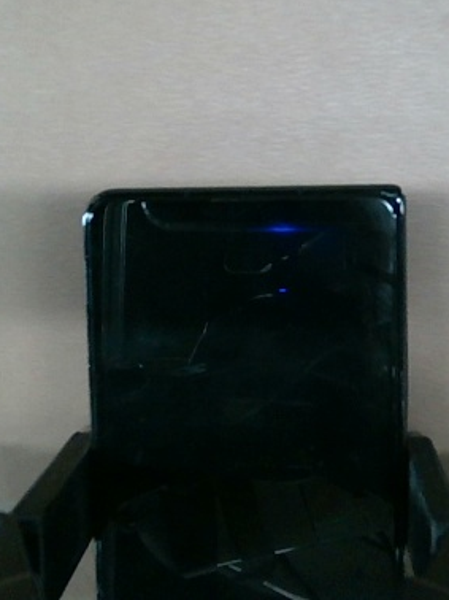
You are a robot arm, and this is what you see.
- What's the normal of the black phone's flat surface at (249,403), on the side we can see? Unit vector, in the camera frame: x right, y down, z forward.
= x=-0.11, y=0.17, z=-0.98
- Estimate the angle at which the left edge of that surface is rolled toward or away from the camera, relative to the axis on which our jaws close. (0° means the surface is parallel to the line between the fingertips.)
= 0°
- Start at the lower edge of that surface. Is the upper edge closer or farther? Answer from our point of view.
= closer
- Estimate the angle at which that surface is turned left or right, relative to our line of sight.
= left by 4°
